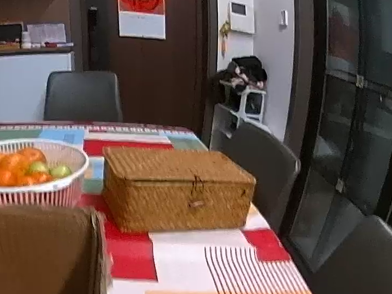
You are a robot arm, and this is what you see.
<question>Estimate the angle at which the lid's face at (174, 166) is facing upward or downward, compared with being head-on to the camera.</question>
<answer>upward by 71°</answer>
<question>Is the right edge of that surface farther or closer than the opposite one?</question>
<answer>farther</answer>
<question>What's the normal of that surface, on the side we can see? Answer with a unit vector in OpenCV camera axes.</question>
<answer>[0.15, -0.95, -0.26]</answer>
